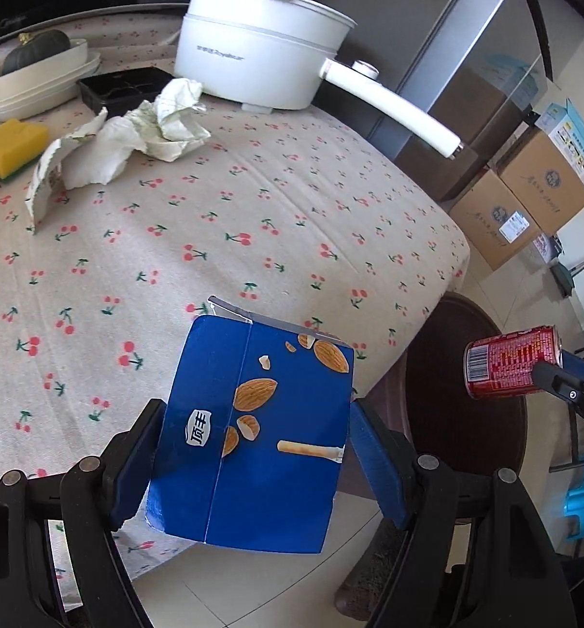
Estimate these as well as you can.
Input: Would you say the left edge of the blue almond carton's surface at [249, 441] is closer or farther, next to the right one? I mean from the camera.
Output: closer
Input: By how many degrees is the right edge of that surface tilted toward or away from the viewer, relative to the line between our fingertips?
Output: 13 deg away
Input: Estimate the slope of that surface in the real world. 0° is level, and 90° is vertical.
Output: 4 deg
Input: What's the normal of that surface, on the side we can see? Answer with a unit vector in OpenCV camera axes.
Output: x=0.32, y=-0.40, z=-0.86
